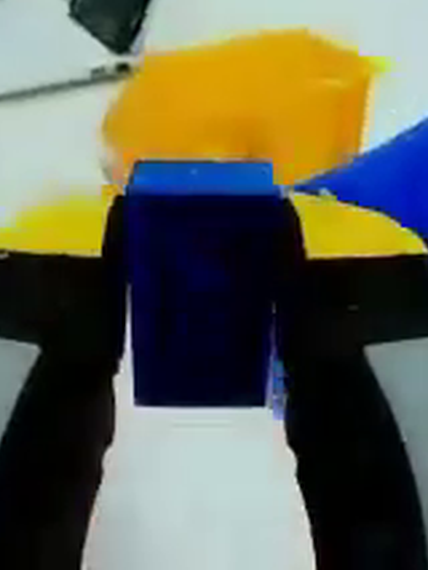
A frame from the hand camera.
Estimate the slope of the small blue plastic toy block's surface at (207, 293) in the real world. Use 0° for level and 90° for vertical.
70°
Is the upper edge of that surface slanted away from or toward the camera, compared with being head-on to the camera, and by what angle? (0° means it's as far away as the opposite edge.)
toward the camera by 27°
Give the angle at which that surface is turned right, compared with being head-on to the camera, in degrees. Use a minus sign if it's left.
0
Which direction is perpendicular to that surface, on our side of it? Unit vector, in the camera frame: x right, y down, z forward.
(0.02, 0.44, -0.90)
